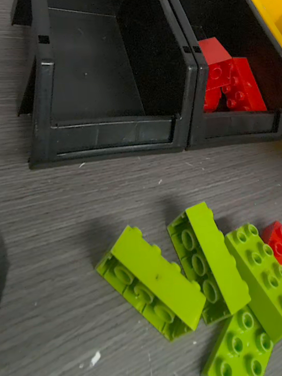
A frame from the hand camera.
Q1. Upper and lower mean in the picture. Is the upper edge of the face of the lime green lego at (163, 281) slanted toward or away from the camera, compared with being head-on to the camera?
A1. away from the camera

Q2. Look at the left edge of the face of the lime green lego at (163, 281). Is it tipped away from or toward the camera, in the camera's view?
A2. toward the camera

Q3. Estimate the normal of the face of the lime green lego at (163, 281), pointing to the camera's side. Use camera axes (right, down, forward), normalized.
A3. (0.37, -0.40, -0.84)

